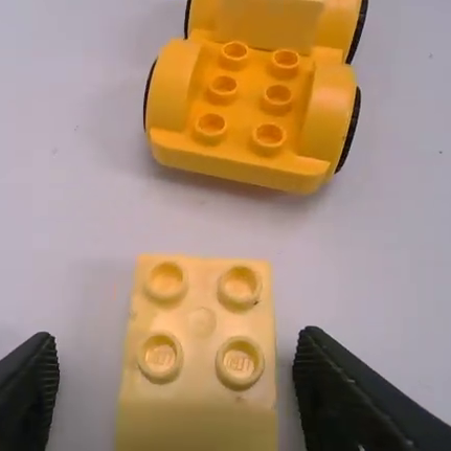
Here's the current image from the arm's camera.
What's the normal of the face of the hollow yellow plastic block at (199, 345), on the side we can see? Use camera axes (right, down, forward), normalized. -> x=0.04, y=-0.50, z=-0.86
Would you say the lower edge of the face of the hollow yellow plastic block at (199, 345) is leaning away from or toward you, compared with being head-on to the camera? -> toward me
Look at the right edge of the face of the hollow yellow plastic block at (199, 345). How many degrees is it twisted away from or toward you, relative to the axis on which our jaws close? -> 3° toward me
